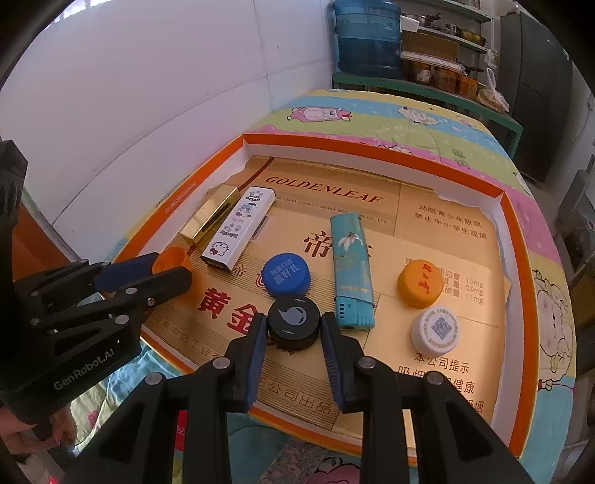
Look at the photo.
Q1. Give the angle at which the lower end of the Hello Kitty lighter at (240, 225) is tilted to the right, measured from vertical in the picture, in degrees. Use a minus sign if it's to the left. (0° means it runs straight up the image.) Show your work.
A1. Ends: lower (213, 266); upper (268, 186)
Result: -35

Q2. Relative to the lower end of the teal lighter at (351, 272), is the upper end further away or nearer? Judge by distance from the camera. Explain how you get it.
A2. Ends: upper (345, 212); lower (355, 331)
Axis, lower to upper (right, down, forward): x=0.05, y=-0.80, z=0.60
Result: further away

